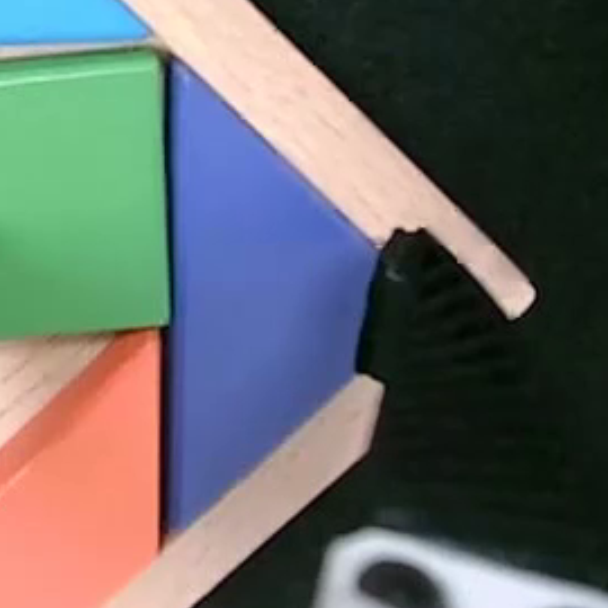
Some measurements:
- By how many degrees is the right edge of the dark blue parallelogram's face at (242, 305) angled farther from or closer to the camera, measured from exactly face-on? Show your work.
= Normal (right, down, forward): [0.34, 0.42, -0.84]
Result: 19° farther from the camera.
